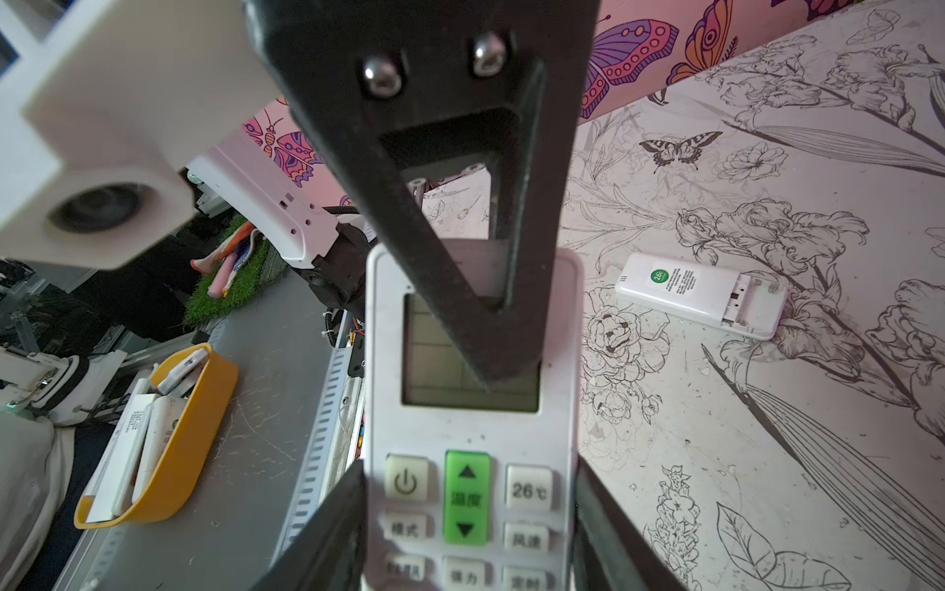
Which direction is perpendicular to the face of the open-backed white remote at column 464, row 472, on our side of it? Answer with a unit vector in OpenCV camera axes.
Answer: [-0.02, 0.03, -1.00]
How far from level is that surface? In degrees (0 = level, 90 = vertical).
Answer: 43°.
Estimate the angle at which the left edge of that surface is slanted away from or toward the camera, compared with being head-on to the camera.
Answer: Away from the camera by 3°.
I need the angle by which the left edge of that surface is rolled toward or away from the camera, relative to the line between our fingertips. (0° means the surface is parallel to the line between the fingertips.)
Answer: Away from the camera by 3°.
